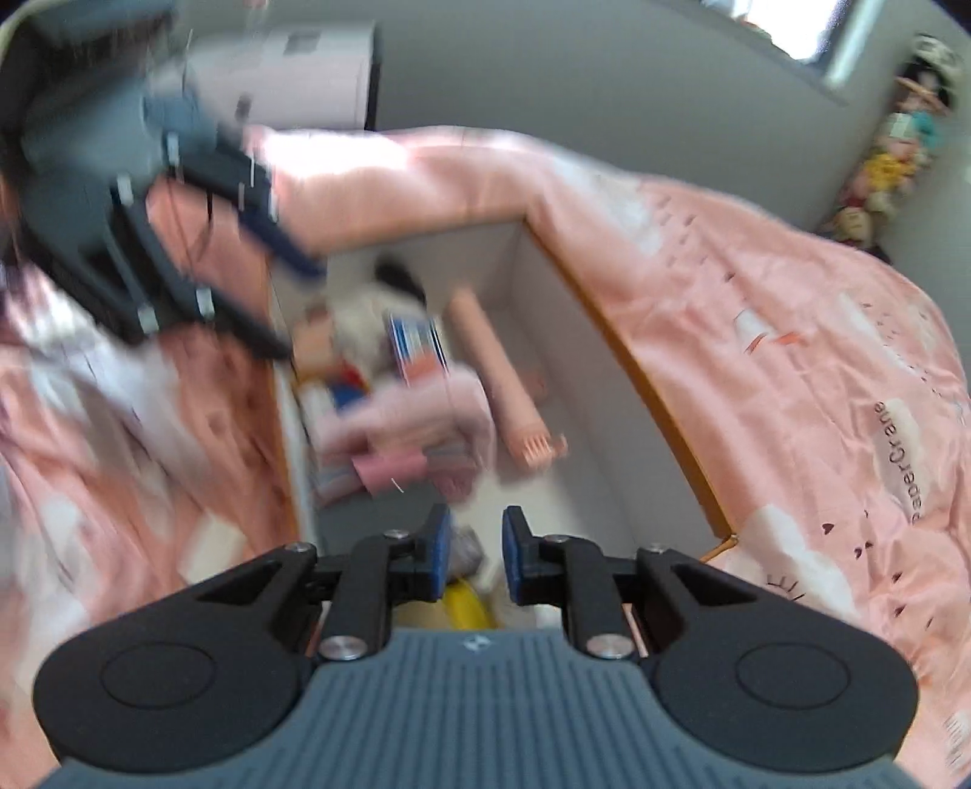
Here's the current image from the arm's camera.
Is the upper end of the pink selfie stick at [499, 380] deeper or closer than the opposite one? Deeper
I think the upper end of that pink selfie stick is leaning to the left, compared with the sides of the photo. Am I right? Yes
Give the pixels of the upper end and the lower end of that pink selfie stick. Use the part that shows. [456, 290] and [542, 470]
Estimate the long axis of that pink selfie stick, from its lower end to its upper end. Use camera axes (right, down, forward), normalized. [-0.34, -0.77, 0.54]
